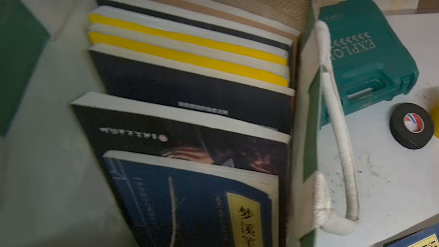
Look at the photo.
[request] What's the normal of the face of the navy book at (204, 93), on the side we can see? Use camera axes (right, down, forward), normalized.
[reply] [-0.28, 0.34, -0.90]
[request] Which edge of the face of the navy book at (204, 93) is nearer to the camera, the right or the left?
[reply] right
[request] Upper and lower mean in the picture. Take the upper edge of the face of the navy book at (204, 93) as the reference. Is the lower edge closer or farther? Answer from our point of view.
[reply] farther
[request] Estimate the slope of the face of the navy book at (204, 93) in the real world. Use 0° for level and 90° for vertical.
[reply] 57 deg
